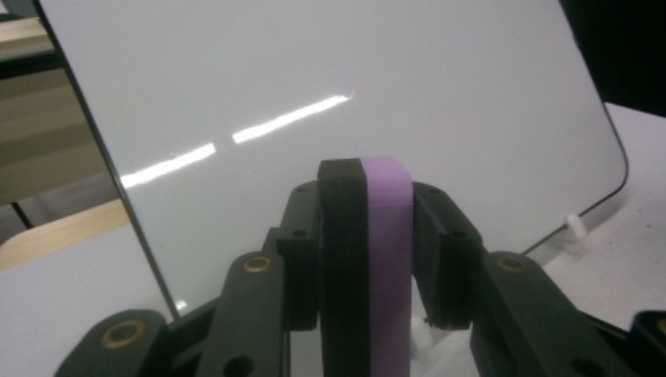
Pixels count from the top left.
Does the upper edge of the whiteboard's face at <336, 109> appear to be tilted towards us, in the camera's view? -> no
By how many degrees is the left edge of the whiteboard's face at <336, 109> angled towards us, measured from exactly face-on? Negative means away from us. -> 20
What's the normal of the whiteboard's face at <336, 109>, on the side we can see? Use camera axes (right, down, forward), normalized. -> (0.31, -0.14, -0.94)
